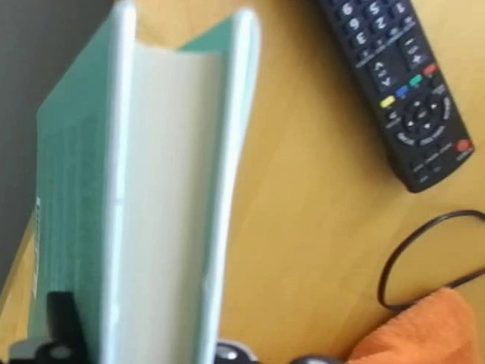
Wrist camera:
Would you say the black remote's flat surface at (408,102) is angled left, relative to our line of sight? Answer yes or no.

No

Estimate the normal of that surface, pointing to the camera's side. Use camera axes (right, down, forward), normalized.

(0.46, 0.19, -0.87)

